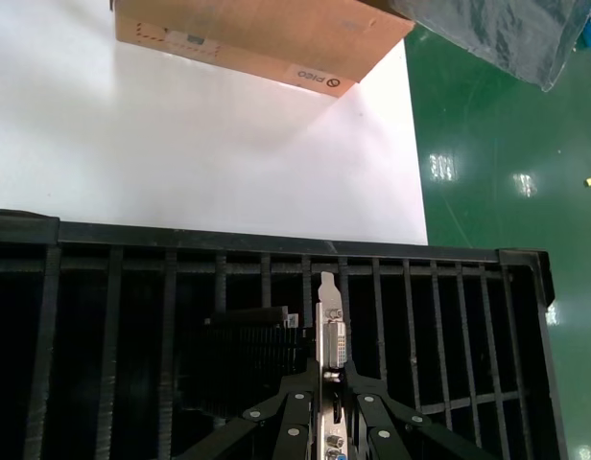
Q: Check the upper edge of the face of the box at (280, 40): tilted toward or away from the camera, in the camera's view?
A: Toward
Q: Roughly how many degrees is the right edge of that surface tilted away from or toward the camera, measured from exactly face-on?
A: Toward by 2 degrees
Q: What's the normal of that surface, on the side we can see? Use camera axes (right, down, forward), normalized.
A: (0.00, 0.98, -0.22)
